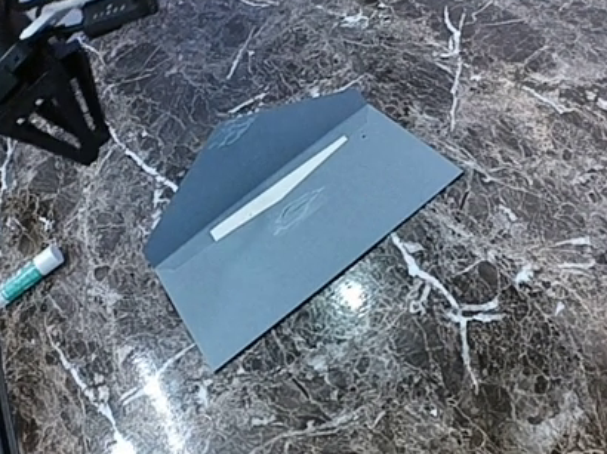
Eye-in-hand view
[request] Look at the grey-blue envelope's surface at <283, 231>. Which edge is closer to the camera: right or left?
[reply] right
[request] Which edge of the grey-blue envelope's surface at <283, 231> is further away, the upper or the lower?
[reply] upper
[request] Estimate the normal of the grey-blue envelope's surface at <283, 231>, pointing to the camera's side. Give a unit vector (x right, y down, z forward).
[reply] (-0.31, -0.54, -0.78)
